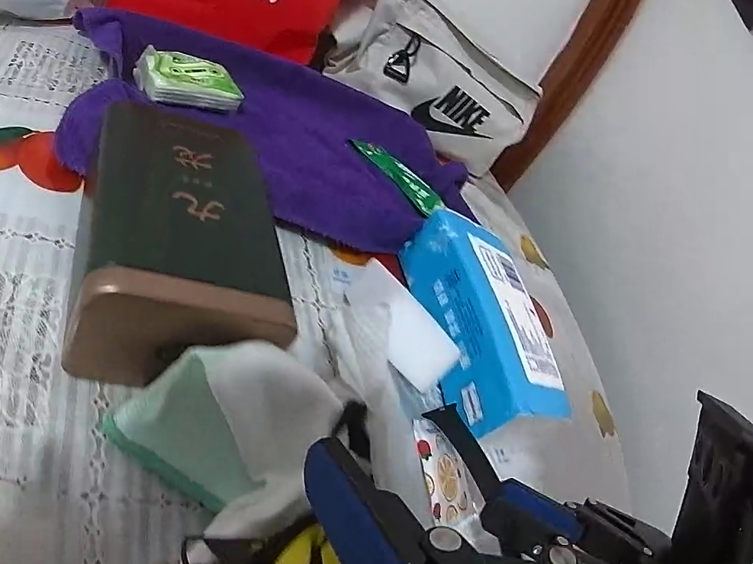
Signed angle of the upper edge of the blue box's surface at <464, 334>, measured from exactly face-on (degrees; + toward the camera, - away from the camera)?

-8

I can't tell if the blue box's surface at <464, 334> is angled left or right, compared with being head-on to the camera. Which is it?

left

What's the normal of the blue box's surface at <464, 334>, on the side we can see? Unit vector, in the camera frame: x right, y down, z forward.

(-0.77, -0.15, -0.62)

